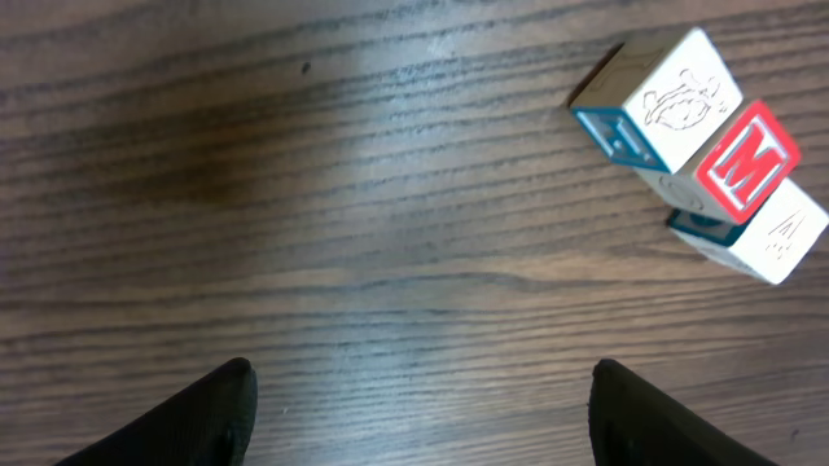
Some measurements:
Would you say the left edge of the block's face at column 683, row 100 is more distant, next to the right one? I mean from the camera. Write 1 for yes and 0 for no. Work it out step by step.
Normal (right, down, forward): [0.21, 0.27, -0.94]
Result: 0

